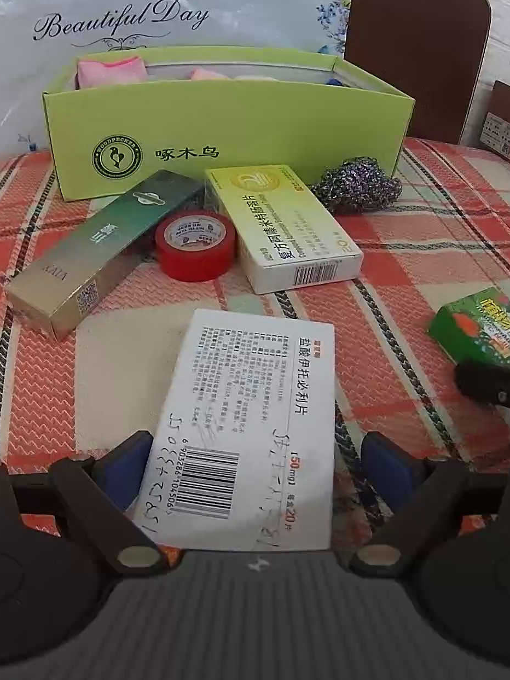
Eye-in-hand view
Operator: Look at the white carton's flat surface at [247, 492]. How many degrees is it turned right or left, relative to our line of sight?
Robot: right by 3 deg
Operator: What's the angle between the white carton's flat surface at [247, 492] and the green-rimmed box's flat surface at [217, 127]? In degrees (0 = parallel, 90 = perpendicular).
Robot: 85 deg
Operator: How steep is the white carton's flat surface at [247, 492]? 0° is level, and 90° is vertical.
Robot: 4 deg
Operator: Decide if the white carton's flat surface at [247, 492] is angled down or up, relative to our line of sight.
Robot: up
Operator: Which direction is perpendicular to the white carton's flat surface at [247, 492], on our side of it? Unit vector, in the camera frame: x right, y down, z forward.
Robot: (0.06, -0.69, -0.72)
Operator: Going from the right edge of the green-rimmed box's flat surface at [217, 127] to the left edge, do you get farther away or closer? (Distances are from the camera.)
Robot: closer
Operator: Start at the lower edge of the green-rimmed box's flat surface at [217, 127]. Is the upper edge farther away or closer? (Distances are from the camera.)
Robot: closer
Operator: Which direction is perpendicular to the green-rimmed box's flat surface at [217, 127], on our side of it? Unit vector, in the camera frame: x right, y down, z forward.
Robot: (0.23, 0.77, -0.59)
